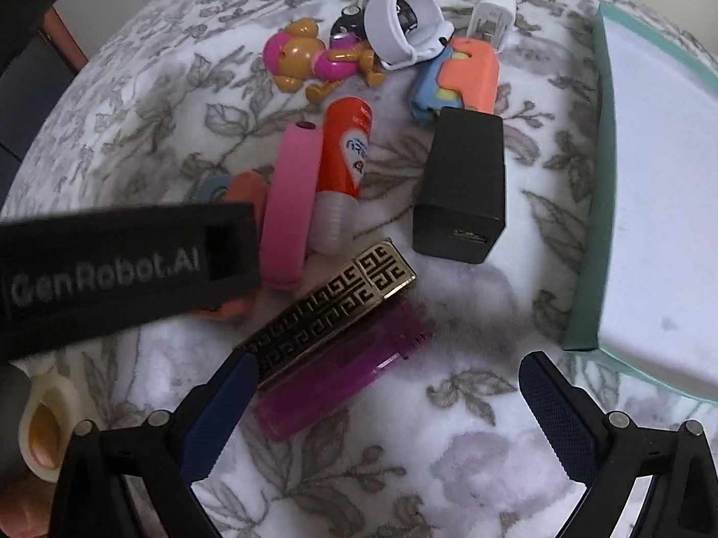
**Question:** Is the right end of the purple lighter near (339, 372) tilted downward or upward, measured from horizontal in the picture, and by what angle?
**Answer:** Upward by 37°

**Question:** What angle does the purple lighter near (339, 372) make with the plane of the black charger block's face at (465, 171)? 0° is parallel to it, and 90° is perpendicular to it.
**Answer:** 7°

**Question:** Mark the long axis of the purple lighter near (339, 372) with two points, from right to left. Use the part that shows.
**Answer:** (415, 311) and (261, 429)

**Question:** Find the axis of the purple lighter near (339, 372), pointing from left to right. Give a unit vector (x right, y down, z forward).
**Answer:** [0.78, -0.63, 0.01]

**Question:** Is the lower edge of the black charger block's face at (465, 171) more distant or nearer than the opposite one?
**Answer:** Nearer

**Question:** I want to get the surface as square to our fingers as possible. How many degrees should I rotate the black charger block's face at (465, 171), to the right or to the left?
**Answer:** Turn it to the right by 3°

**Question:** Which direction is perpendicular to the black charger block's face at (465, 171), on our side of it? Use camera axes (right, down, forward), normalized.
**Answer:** [-0.11, -0.33, -0.94]

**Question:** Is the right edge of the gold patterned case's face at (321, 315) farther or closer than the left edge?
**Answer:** Closer

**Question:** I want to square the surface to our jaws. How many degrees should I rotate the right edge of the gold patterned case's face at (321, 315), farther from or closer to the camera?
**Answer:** Turn it farther from the camera by 7°

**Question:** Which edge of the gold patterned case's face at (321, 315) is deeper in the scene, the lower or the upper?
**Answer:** The upper edge

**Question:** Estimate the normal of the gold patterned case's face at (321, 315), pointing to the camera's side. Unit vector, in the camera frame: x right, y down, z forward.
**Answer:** [-0.19, -0.27, -0.94]

